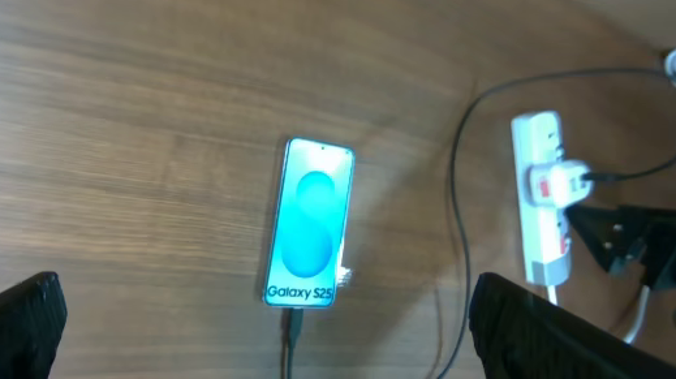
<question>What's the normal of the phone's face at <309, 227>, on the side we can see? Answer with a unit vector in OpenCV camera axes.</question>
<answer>x=0.52, y=0.08, z=-0.85</answer>
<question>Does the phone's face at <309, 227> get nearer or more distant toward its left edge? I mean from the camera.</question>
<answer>nearer</answer>
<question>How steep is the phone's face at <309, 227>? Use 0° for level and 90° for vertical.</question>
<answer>2 deg</answer>
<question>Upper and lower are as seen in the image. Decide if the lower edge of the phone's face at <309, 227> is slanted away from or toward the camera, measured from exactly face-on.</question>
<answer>away</answer>
